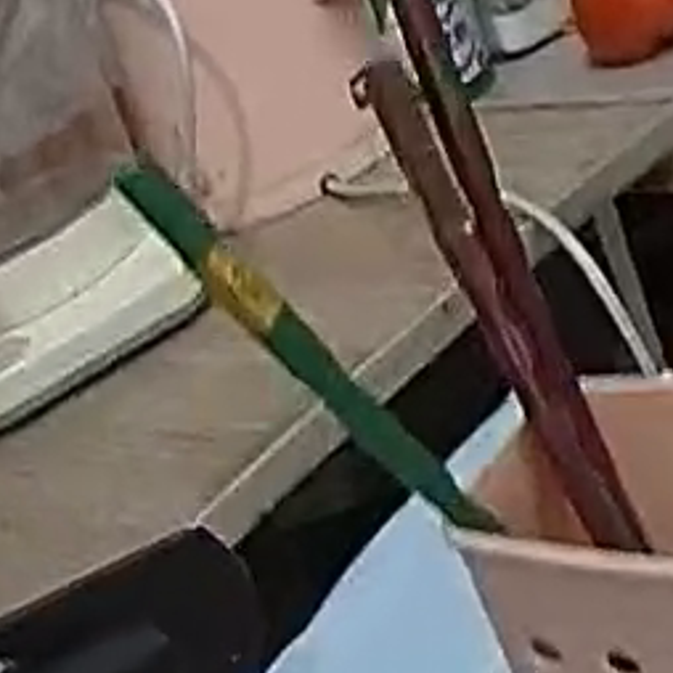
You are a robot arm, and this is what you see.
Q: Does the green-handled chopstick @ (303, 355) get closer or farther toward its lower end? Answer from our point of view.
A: farther
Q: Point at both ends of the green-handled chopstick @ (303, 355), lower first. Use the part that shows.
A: (490, 541) and (125, 162)
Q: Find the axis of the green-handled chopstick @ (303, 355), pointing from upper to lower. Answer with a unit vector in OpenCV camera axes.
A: (0.65, 0.65, 0.38)
